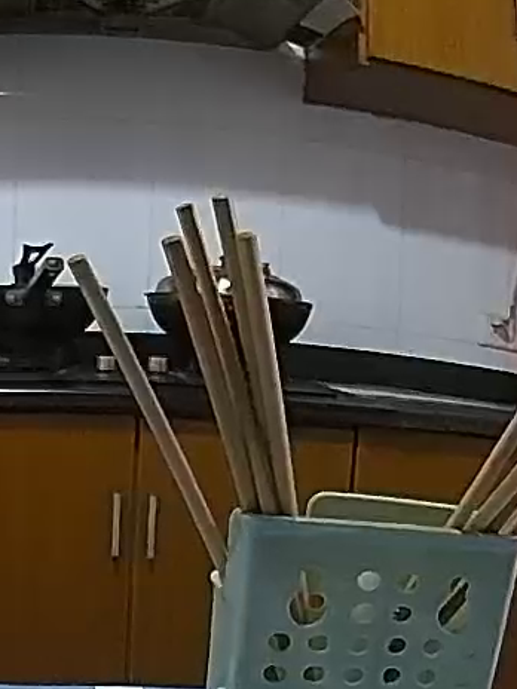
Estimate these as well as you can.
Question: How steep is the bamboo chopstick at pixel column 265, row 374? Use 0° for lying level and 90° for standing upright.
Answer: 64 degrees

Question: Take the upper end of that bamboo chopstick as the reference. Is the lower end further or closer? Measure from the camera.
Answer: further

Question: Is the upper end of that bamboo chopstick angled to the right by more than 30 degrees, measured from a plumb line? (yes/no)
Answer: no

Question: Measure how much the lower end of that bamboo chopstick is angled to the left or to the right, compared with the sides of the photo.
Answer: to the right by 10 degrees

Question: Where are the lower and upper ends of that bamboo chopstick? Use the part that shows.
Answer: column 289, row 517 and column 237, row 232

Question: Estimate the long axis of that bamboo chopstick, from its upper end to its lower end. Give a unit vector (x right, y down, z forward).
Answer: x=0.15, y=0.92, z=0.36

